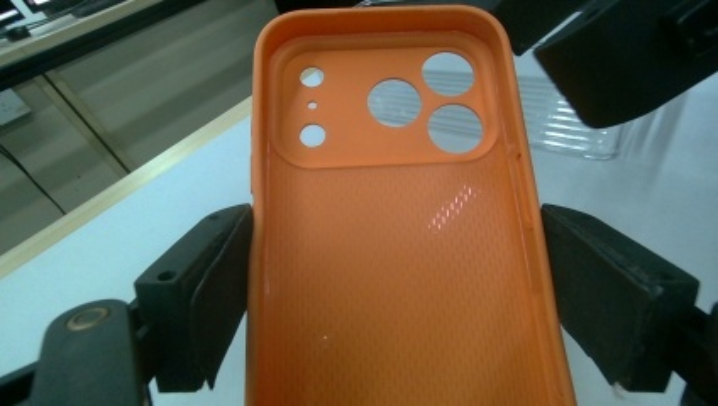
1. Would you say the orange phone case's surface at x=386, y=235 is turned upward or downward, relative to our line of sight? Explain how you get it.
Normal (right, down, forward): (0.01, -0.26, -0.97)
Result: Up.
